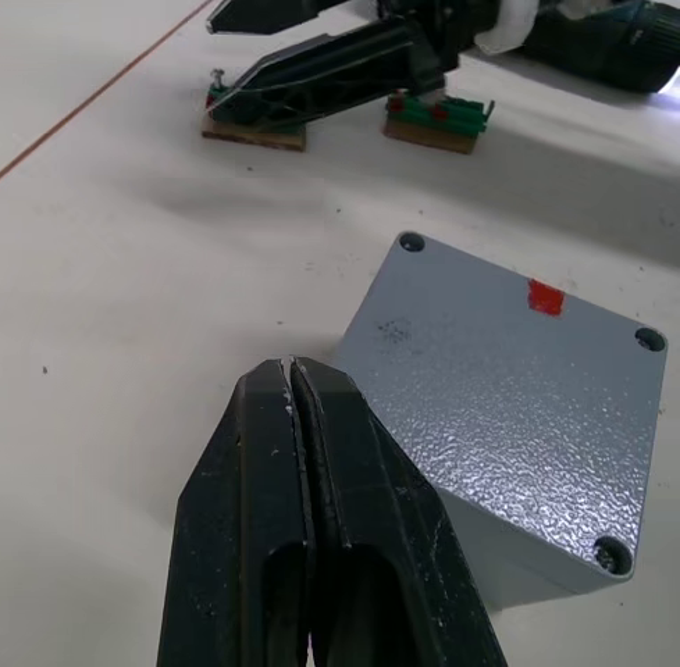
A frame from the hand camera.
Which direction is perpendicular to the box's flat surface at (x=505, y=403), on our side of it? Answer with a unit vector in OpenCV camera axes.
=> (0.19, -0.54, -0.82)
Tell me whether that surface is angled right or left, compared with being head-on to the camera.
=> Right
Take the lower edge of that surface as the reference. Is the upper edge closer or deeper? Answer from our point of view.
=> Deeper
